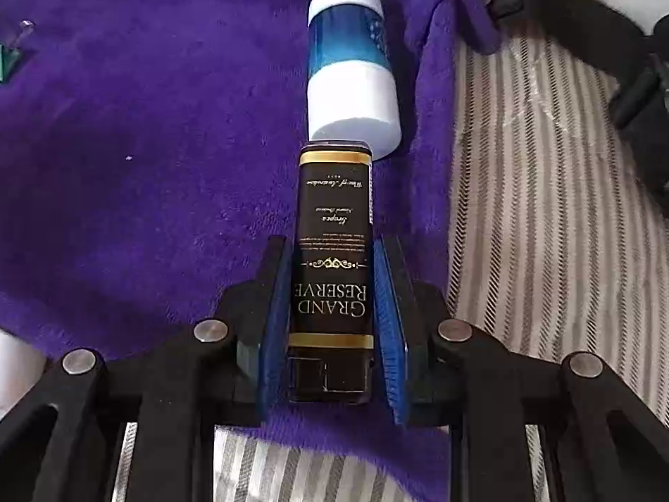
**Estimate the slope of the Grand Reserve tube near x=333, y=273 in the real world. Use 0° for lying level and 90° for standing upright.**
1 degree

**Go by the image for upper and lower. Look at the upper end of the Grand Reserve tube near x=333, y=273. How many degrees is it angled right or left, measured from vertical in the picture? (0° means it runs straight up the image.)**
1 degree right

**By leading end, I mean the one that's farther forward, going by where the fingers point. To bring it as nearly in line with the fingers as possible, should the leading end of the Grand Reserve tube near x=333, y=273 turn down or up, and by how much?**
turn it 45 degrees down

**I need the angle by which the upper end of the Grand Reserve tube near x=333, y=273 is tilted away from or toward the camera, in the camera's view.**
13 degrees away

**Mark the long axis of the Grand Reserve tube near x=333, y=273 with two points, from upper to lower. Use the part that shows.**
x=336, y=141 and x=331, y=402

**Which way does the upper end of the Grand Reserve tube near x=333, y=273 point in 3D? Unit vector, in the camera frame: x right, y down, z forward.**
x=0.02, y=-0.97, z=0.25

